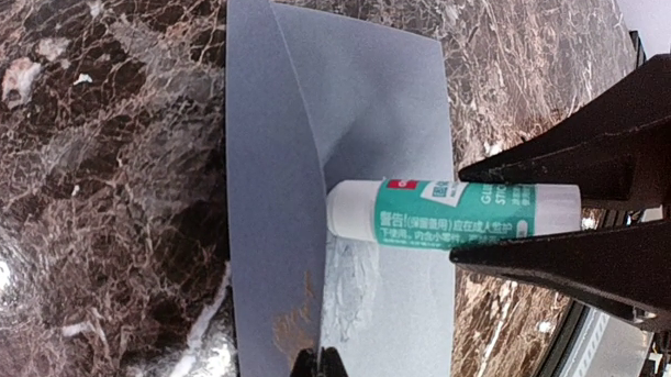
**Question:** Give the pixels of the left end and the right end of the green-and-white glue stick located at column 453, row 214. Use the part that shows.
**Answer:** column 327, row 213 and column 580, row 211

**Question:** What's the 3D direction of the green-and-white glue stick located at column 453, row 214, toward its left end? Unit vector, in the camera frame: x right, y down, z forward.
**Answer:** (-0.89, 0.01, 0.46)

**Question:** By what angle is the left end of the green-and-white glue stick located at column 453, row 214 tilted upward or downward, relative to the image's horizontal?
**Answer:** 0 degrees

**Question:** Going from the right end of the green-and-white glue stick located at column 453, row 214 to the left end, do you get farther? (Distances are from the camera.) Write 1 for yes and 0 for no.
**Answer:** 1

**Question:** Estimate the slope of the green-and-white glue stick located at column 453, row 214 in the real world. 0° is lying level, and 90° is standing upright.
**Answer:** 59 degrees

